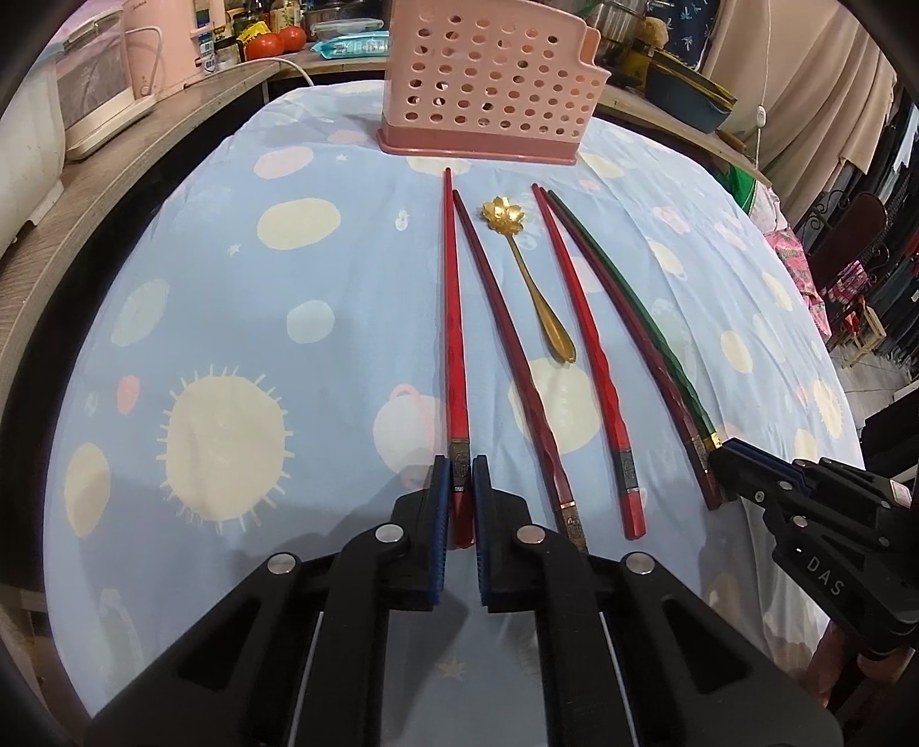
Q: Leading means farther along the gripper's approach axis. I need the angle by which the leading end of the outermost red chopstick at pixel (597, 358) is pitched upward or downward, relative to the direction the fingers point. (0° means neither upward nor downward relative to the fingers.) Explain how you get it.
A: Ends: upper (533, 184); lower (636, 538)
Axis, lower to upper (right, down, forward): (-0.08, -0.88, 0.47)
Fingers: (-0.01, -0.27, 0.96)
Result: Upward by 46 degrees.
